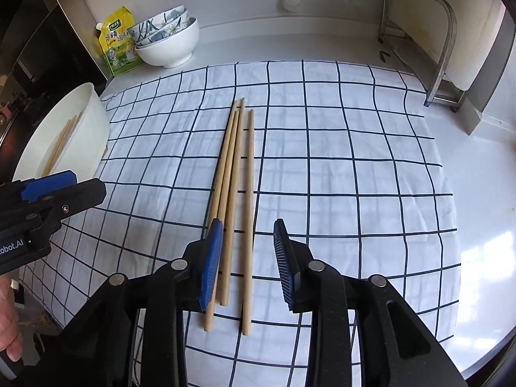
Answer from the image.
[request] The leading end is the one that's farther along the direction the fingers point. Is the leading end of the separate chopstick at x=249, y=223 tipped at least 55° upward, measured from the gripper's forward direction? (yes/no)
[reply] No.
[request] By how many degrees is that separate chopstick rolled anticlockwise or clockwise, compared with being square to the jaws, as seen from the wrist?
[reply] 2° clockwise.
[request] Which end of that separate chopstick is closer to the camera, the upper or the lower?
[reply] Lower.
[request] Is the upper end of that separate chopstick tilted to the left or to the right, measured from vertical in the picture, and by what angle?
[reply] 1° right.
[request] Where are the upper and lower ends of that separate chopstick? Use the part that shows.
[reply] x=251, y=110 and x=246, y=335
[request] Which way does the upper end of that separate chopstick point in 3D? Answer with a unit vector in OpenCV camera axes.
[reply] x=0.00, y=-0.91, z=0.41
